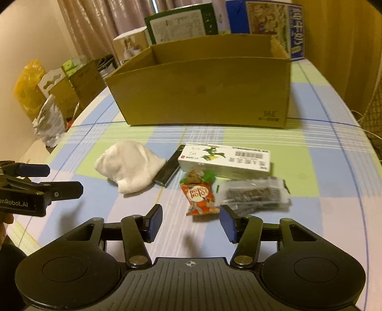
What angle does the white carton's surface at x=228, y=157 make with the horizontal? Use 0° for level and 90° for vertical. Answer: 0 deg
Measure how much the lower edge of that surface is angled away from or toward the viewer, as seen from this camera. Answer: toward the viewer by 42 deg
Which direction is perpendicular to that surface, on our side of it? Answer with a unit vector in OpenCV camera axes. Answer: (-0.20, -0.68, -0.71)
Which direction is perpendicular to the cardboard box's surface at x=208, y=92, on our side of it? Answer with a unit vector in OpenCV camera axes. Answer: (-0.26, 0.76, -0.60)
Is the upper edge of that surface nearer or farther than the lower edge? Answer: nearer
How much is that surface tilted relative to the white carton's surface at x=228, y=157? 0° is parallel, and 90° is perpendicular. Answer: 88 deg
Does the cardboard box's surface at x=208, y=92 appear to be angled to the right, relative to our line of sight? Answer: no
